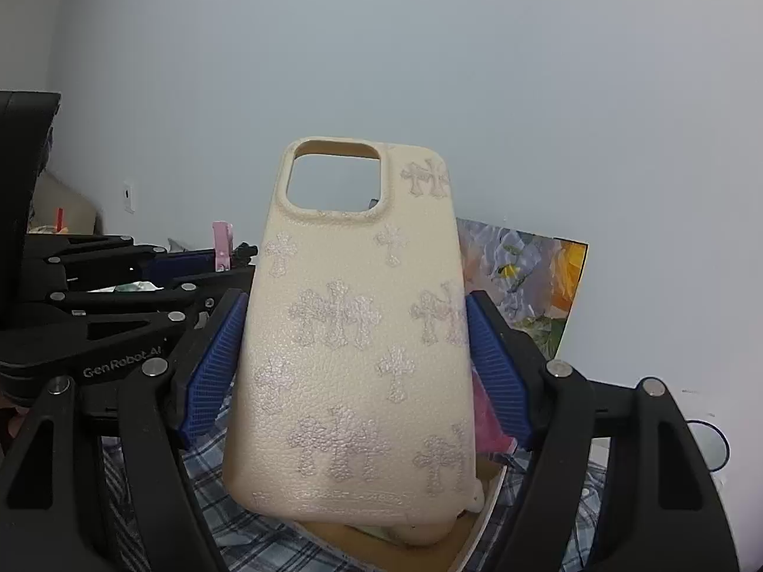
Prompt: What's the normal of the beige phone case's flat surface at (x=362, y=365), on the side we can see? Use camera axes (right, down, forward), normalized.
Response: (0.09, -0.49, -0.86)

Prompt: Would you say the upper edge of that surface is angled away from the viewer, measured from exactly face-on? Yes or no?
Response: yes

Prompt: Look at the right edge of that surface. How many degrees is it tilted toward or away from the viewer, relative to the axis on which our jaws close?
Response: away by 2 degrees

